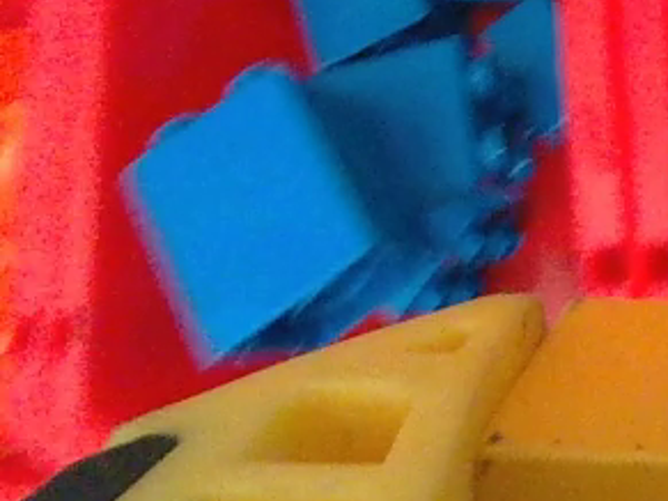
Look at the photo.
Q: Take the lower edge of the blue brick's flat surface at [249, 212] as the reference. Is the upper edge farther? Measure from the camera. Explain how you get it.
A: Normal (right, down, forward): (-0.49, -0.08, -0.87)
Result: yes
